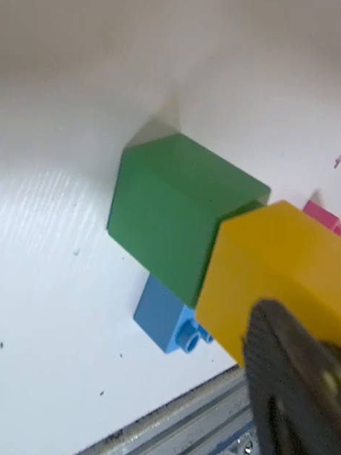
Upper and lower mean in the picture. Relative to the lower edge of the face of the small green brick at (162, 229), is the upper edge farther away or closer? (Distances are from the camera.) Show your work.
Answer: Normal (right, down, forward): (-0.54, 0.35, -0.77)
Result: closer
